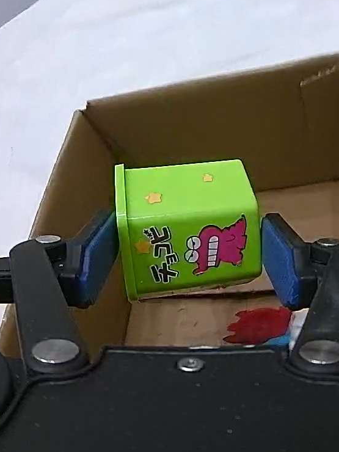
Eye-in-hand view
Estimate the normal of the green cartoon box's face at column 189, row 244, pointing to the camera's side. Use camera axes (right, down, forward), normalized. x=0.08, y=0.33, z=-0.94
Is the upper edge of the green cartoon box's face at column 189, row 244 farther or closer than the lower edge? Closer
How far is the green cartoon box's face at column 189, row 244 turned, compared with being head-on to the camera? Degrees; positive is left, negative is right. -8
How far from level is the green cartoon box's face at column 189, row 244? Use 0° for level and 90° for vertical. 59 deg
